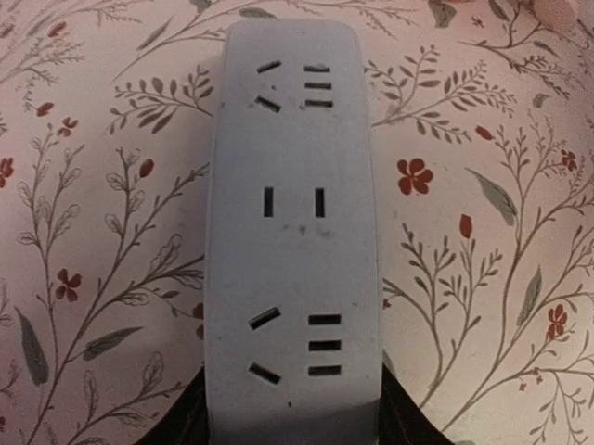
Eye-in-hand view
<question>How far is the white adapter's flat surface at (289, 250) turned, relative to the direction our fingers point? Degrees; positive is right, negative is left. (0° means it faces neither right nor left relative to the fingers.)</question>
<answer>4</answer>
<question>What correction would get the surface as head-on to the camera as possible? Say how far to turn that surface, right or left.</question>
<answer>turn it 2 degrees left</answer>
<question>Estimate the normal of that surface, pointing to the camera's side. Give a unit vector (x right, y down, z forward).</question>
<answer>(0.06, -0.20, -0.98)</answer>
